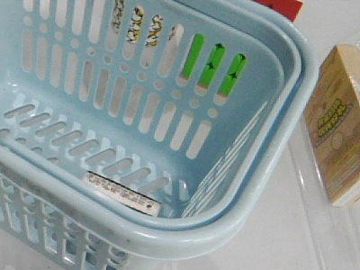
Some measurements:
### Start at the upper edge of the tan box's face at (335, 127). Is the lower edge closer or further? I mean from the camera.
Closer

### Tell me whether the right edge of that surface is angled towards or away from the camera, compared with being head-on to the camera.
Towards

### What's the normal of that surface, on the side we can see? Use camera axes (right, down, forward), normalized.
[-0.95, -0.10, -0.29]

